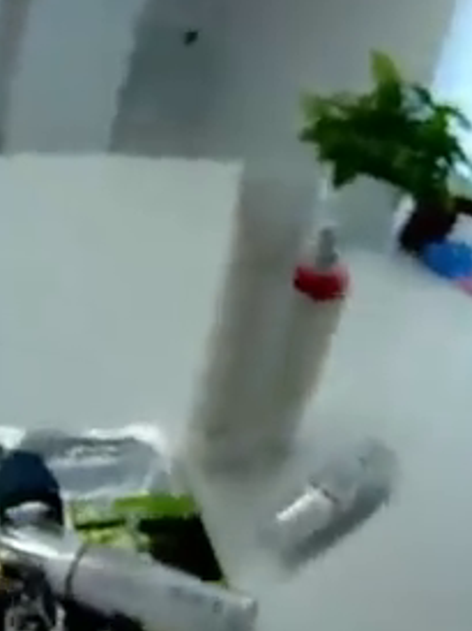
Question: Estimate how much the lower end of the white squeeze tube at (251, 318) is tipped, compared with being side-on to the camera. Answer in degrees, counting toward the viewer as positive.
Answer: -30

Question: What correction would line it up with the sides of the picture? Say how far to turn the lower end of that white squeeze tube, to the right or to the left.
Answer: Turn it to the right by 13 degrees.

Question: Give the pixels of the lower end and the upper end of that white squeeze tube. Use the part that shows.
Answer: (217, 467) and (286, 170)

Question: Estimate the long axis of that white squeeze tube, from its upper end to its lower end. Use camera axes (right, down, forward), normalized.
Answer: (-0.18, 0.87, 0.46)

